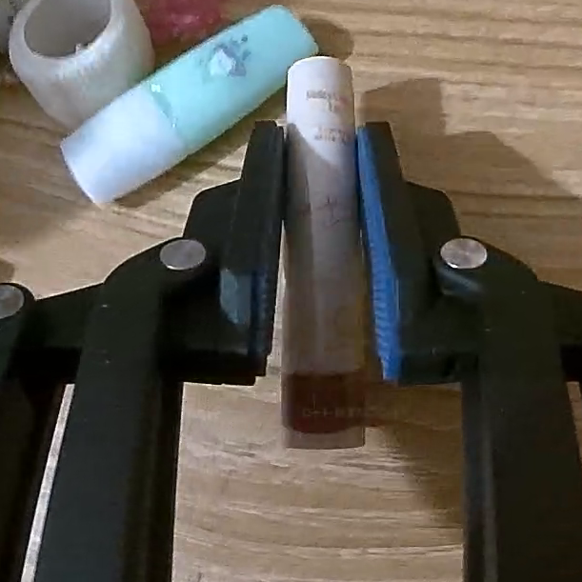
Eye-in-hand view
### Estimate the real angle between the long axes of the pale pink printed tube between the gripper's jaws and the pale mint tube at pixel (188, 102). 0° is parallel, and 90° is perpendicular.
49°

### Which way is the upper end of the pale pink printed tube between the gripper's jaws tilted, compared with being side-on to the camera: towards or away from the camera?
away from the camera

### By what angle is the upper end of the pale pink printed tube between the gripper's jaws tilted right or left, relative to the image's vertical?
0°

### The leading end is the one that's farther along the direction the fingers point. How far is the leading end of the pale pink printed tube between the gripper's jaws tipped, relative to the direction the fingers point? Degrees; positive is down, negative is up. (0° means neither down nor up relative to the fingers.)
-37

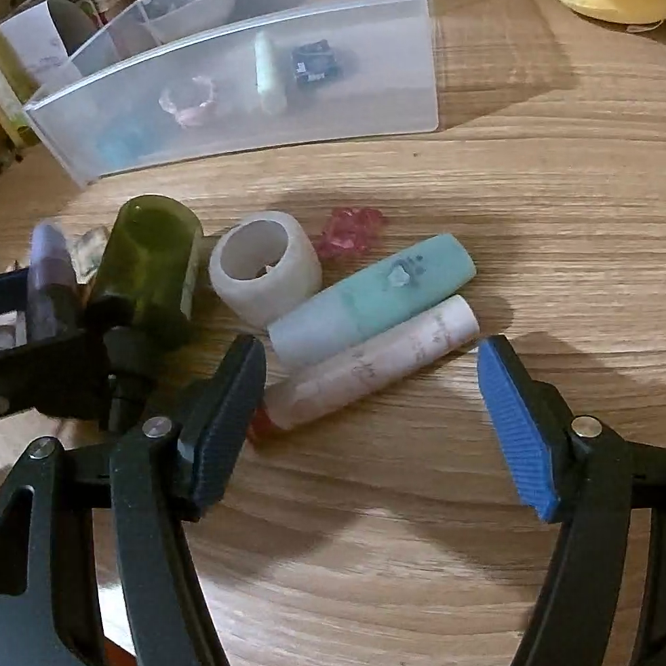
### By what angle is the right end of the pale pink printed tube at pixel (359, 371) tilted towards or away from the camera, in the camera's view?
towards the camera by 4°

